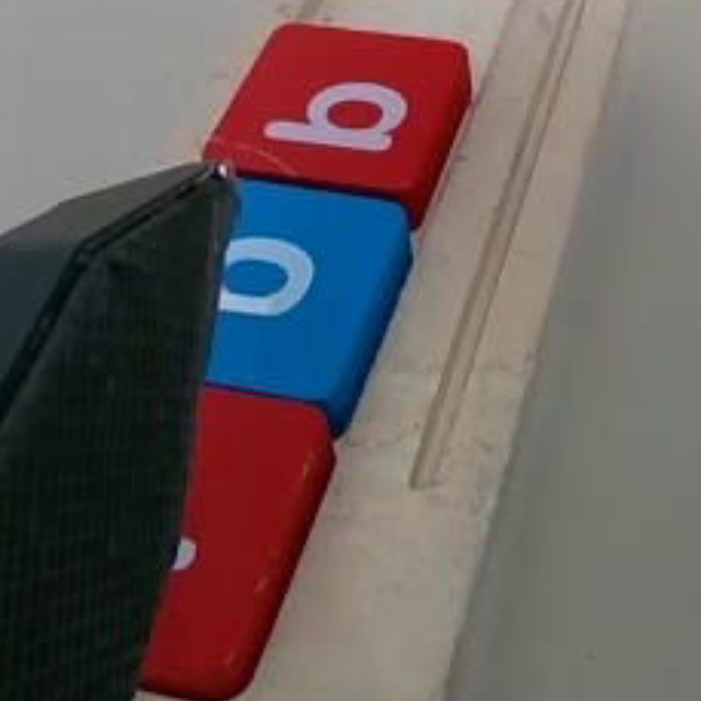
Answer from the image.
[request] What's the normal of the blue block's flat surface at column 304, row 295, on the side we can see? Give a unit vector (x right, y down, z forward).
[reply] (-0.10, -0.62, -0.78)
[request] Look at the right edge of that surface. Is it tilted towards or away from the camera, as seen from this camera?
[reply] towards
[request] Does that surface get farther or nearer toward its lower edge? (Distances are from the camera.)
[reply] nearer
